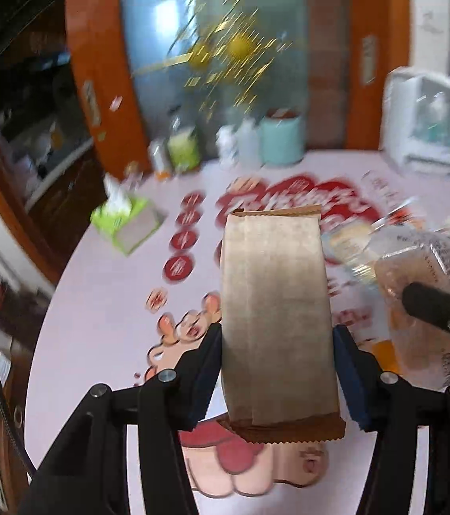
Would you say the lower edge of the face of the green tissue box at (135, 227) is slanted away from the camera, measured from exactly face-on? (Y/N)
Y
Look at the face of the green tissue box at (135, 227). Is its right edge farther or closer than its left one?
farther
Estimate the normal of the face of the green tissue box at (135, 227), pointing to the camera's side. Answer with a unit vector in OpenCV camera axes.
(0.73, 0.38, -0.56)
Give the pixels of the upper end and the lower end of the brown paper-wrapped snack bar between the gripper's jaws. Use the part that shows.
(267, 209) and (285, 445)
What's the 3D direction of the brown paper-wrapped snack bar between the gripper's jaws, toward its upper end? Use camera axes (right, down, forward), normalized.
(0.00, -0.91, 0.42)
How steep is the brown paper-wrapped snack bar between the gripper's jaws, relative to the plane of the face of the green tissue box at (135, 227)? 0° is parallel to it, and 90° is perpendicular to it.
35°
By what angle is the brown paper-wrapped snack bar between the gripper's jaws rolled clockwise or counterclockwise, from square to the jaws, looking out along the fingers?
counterclockwise by 6°
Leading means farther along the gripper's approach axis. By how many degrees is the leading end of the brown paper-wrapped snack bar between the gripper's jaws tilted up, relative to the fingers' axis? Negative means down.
53
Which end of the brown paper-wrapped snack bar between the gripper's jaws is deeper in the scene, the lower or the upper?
upper
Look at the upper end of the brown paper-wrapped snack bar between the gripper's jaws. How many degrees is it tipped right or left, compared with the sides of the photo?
left by 5°
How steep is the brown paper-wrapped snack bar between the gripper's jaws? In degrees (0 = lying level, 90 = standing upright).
19°
